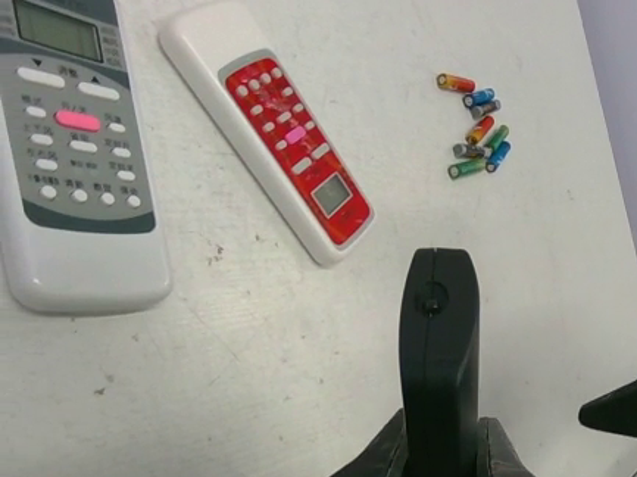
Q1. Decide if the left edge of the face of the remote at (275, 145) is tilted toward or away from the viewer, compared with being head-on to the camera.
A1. toward

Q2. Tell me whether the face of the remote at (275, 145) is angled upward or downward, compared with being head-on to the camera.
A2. up

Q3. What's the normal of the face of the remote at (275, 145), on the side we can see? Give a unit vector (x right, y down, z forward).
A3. [0.63, -0.29, -0.72]

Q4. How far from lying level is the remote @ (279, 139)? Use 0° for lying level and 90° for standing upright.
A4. 0 degrees

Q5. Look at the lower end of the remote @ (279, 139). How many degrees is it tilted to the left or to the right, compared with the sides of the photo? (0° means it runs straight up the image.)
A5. 34 degrees right

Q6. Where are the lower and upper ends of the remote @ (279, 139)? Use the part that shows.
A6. (353, 251) and (190, 5)

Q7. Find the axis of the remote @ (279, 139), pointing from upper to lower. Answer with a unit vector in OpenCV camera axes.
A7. [0.55, 0.82, 0.15]

